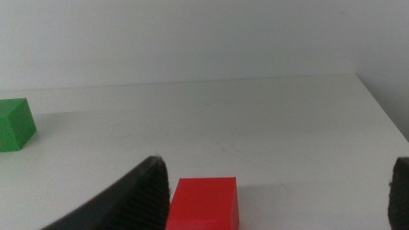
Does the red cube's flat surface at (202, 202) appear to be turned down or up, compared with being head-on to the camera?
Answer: Up
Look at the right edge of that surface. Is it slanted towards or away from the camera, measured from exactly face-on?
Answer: Towards
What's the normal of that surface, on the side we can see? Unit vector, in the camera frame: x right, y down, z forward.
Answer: x=-0.10, y=-0.87, z=-0.48
